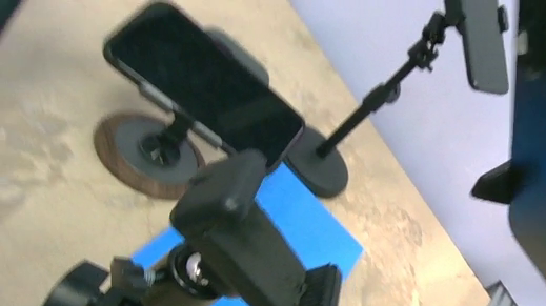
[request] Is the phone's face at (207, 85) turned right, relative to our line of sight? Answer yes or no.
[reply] Yes
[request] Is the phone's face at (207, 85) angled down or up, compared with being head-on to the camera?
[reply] Up
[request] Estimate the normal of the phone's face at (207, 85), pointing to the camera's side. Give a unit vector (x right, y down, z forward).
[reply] (0.35, -0.23, -0.91)
